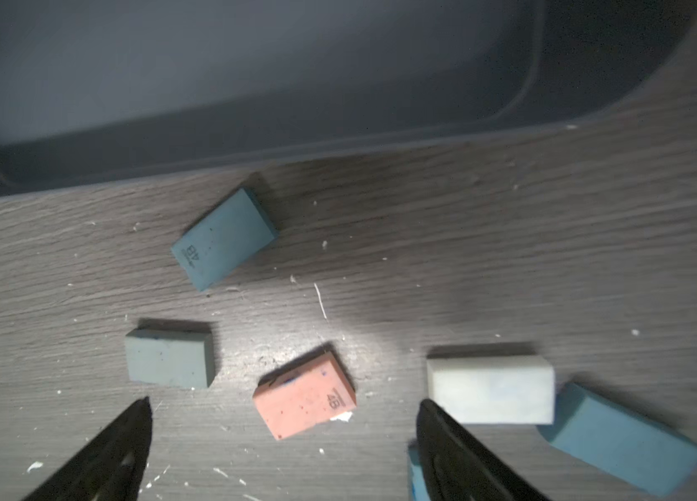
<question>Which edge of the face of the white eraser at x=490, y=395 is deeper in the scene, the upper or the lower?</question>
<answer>The lower edge.</answer>
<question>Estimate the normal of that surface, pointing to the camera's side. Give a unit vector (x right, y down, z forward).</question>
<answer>[0.00, 0.11, -0.99]</answer>
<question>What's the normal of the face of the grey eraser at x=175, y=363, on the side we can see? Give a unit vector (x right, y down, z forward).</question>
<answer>[0.02, 0.19, -0.98]</answer>
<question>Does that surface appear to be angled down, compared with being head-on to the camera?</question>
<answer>Yes.</answer>
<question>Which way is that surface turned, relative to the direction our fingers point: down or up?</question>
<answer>Up.</answer>
